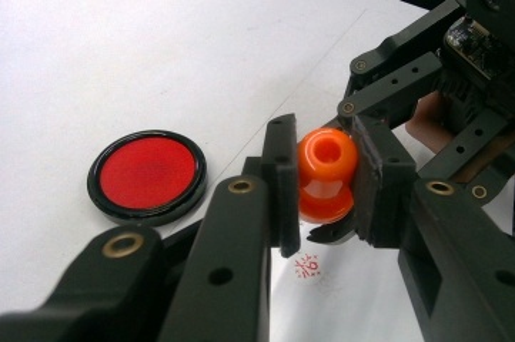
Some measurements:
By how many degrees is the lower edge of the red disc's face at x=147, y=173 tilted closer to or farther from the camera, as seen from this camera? 36° closer to the camera
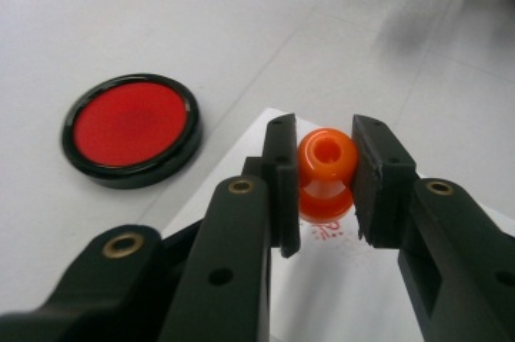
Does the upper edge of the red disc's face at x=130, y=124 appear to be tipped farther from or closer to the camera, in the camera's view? farther from the camera
